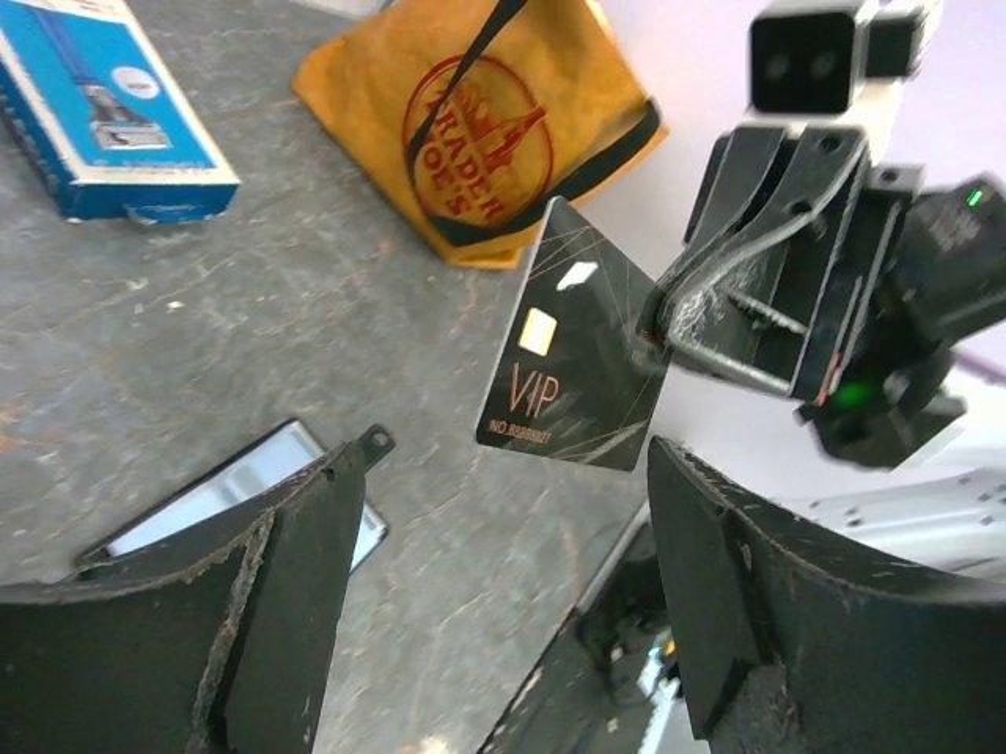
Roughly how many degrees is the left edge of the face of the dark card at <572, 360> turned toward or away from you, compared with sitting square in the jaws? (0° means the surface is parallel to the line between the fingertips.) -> Toward by 49 deg.
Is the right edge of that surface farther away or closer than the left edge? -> Farther away.
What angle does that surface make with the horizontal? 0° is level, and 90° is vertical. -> 41 deg.
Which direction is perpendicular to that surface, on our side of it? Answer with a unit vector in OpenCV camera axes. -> [0.75, 0.21, -0.63]
